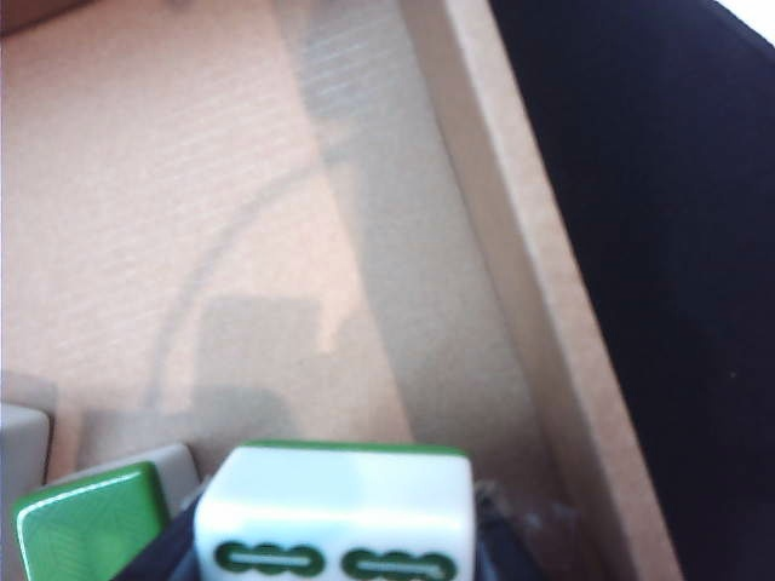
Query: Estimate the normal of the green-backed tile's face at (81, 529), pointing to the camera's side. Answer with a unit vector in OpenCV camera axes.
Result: [-0.11, -0.10, -0.99]
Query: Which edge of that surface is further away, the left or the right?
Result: left
